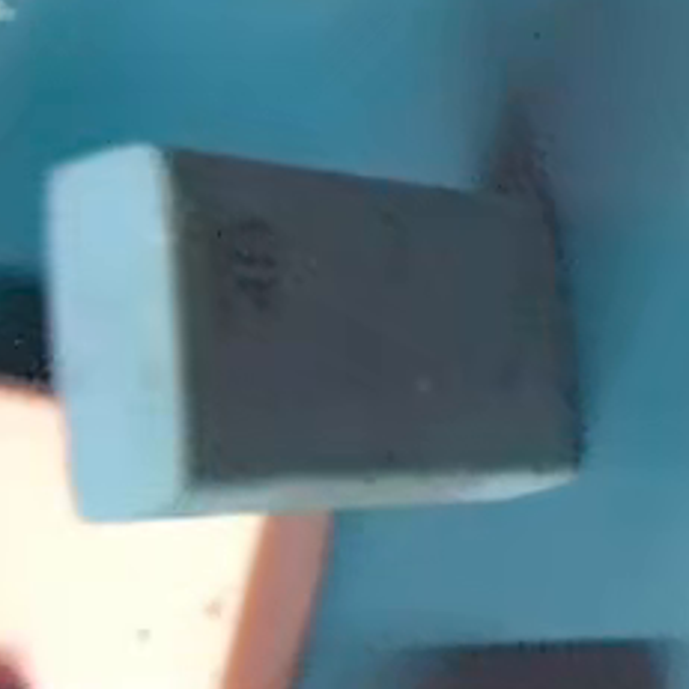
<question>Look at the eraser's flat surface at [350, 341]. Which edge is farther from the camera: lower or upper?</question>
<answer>Upper.</answer>
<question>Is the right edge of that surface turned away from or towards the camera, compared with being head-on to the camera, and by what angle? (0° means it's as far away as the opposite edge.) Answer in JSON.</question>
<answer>{"direction": "away", "degrees": 47}</answer>
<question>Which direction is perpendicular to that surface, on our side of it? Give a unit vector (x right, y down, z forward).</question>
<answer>[0.72, -0.14, -0.68]</answer>
